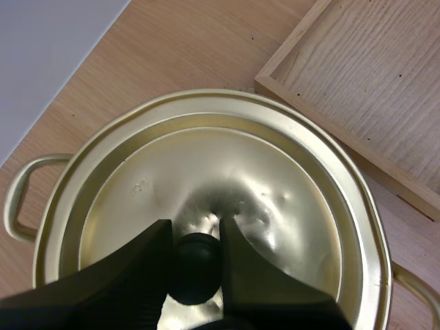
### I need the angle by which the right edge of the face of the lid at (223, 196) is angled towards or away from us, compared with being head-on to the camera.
7 deg towards

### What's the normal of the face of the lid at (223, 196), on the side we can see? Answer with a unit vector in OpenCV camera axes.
[-0.14, -0.09, -0.99]

